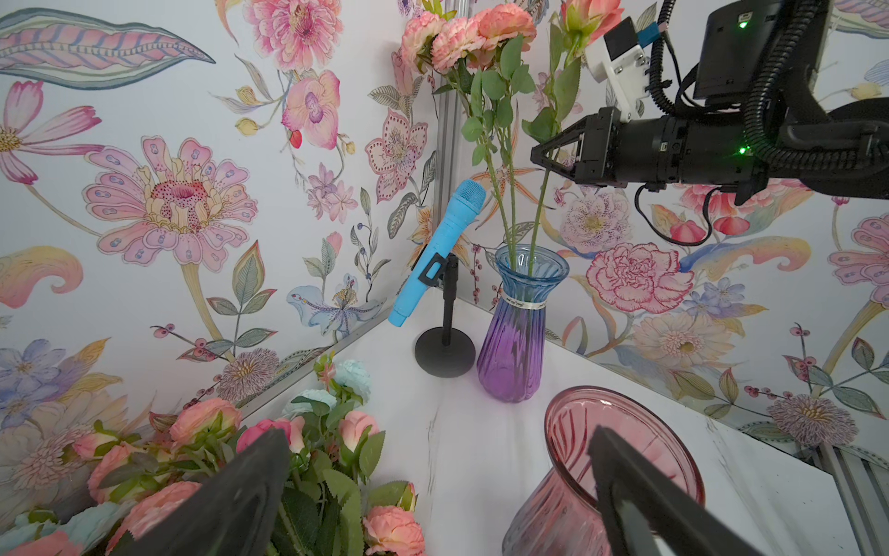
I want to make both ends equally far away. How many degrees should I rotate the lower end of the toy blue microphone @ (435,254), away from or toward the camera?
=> Turn it 6° toward the camera
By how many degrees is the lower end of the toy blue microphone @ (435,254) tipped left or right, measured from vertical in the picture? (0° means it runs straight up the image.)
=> 31° left
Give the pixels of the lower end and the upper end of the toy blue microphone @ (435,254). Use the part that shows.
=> (394,325) and (478,183)
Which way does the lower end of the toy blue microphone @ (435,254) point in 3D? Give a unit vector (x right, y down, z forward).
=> (-0.54, 0.83, 0.14)
